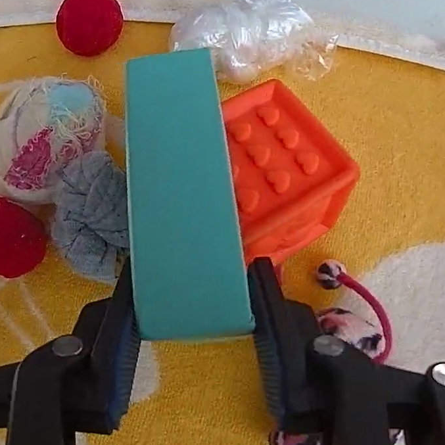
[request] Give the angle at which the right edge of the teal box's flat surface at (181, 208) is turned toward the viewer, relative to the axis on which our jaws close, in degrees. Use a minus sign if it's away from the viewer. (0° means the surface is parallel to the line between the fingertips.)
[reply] 5
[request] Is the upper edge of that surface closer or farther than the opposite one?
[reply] farther
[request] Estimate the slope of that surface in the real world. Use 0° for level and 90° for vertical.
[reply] 2°
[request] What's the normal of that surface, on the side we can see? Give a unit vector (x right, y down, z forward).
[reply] [-0.03, -0.24, -0.97]
